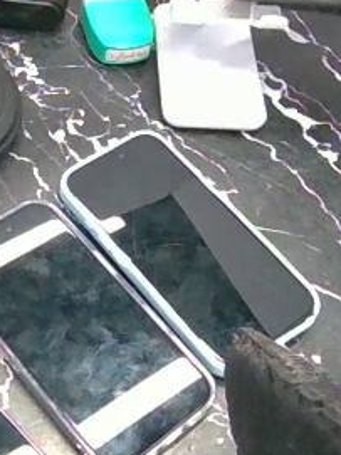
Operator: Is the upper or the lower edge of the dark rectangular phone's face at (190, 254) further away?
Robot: the upper edge
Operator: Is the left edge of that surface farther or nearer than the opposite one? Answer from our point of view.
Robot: nearer
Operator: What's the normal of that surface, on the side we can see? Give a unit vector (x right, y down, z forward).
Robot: (0.20, -0.54, -0.82)
